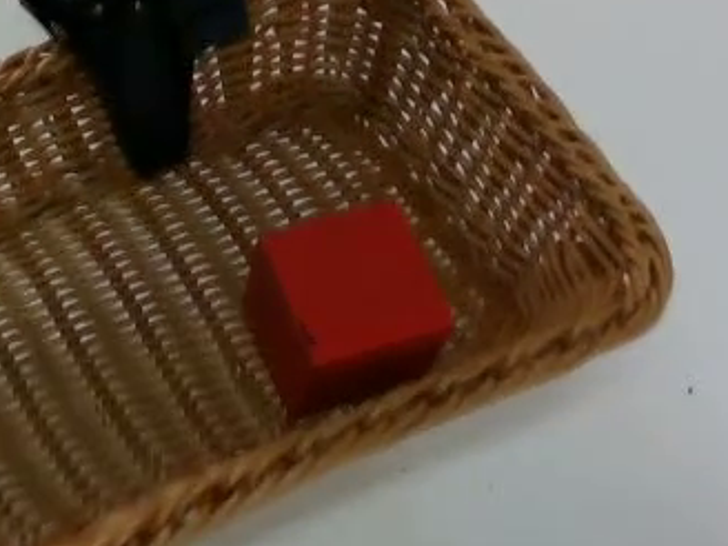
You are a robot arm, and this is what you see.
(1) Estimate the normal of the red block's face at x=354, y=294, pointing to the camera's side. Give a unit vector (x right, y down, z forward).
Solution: x=0.25, y=-0.54, z=-0.80
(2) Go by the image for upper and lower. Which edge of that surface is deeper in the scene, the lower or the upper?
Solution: Upper.
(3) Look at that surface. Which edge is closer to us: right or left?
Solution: Left.
